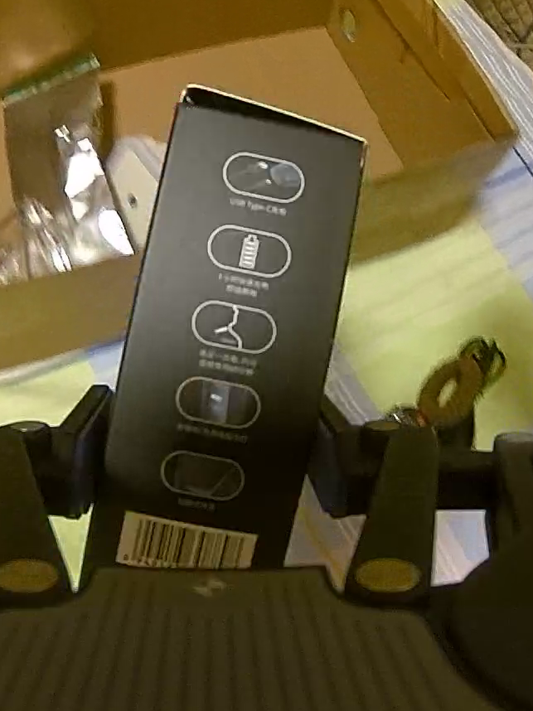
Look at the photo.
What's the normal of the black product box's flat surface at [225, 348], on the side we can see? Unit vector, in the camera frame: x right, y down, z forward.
[0.13, 0.06, -0.99]
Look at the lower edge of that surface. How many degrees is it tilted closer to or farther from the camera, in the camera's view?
3 degrees farther
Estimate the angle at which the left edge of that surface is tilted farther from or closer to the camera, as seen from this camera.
4 degrees closer
